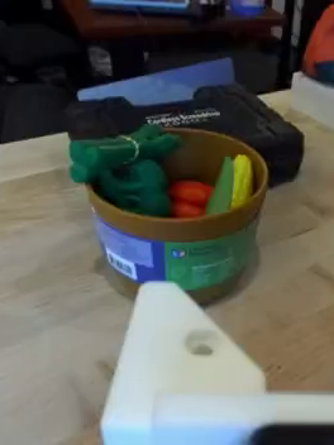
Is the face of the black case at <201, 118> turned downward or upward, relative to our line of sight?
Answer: Up
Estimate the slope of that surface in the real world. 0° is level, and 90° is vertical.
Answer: 1°
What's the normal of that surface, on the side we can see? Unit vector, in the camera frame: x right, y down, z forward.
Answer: x=-0.04, y=-0.80, z=-0.59
